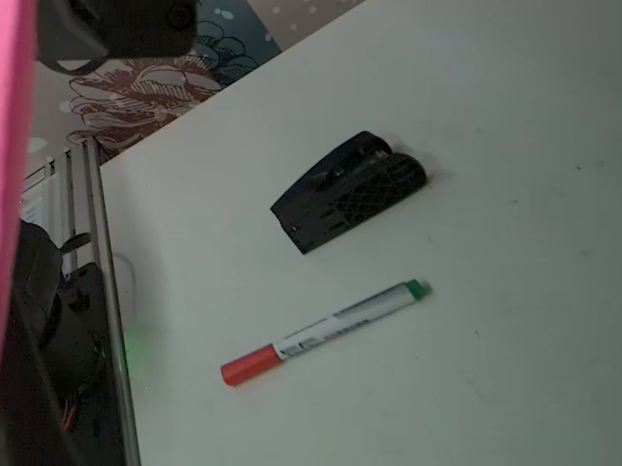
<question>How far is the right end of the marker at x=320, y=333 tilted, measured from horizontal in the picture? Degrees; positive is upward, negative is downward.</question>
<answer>25</answer>
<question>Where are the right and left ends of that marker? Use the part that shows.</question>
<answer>x=427, y=282 and x=222, y=379</answer>
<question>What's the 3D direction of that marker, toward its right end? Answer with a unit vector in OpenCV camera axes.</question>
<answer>[0.85, -0.53, -0.02]</answer>
